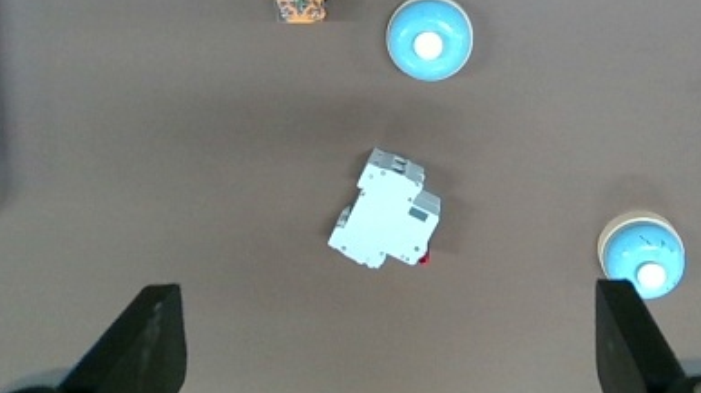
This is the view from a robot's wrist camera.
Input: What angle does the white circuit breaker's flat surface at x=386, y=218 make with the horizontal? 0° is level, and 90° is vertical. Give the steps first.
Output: Normal (right, down, forward): (-0.16, 0.38, -0.91)
Up: (-0.16, 0.39, -0.91)
Result: 1 degree.
